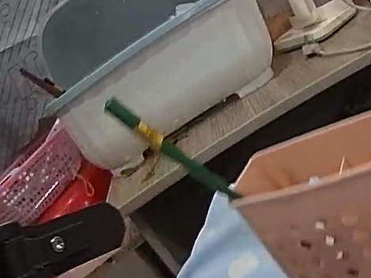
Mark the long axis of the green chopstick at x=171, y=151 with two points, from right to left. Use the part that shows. x=238, y=199 and x=106, y=101
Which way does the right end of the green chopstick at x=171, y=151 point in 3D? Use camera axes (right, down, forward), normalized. x=0.77, y=0.56, z=0.31
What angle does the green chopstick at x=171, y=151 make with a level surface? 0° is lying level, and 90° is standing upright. 72°
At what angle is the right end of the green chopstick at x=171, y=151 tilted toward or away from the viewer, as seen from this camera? Away from the viewer by 18°
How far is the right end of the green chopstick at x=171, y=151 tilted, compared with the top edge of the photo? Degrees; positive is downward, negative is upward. 37
